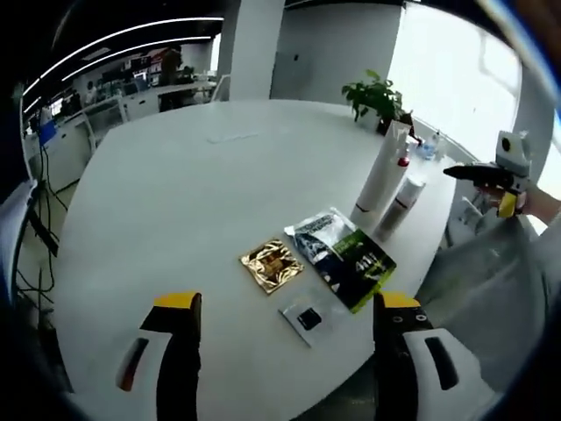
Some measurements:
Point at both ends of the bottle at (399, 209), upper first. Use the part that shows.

(418, 177) and (378, 239)

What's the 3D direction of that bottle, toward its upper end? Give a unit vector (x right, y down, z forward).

(0.16, -0.74, -0.65)

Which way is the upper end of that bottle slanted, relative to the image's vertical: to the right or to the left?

right

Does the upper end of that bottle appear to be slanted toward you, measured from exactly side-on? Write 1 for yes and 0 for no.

1

